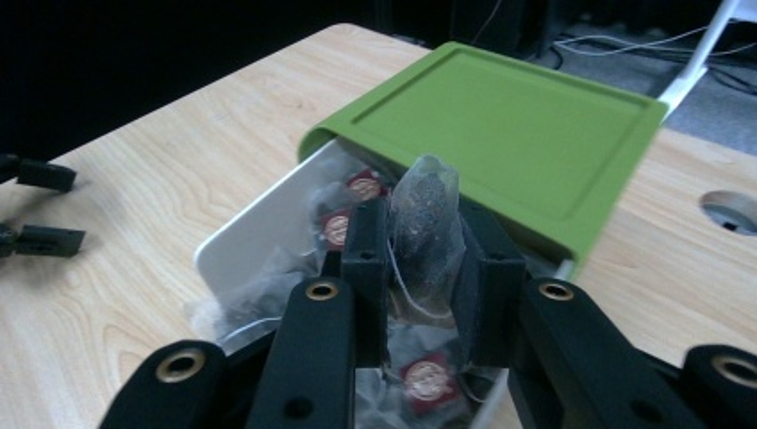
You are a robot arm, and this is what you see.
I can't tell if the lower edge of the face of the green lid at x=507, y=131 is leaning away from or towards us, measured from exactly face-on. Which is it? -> towards us
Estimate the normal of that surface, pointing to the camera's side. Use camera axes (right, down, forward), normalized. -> [-0.06, -0.69, -0.72]
